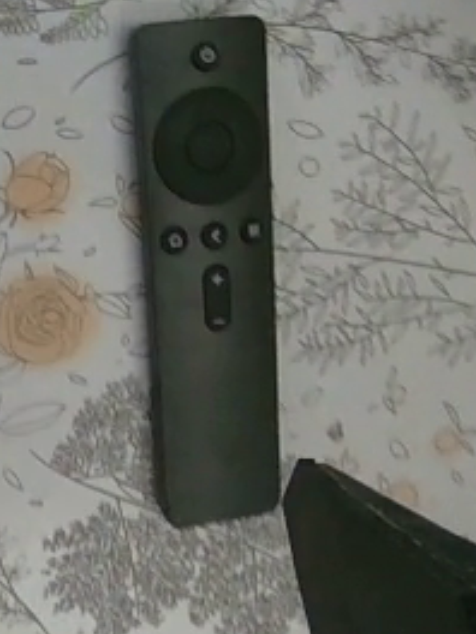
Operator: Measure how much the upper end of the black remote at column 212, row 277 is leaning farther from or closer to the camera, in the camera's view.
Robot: 11 degrees closer.
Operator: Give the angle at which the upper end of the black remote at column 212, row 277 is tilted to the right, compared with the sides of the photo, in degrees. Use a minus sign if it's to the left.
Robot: -1
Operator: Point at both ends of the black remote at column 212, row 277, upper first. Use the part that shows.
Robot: column 208, row 19 and column 214, row 524
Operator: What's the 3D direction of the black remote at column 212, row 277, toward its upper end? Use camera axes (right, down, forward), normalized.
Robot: x=-0.01, y=-0.98, z=-0.22
